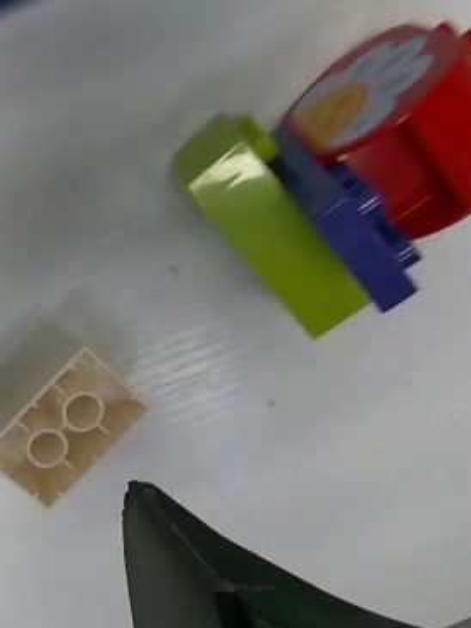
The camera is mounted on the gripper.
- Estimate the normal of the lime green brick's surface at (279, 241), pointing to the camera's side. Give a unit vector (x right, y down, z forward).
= [0.13, 0.46, -0.88]
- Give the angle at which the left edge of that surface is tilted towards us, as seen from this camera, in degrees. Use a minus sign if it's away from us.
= 11
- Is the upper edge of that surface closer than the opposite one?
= yes
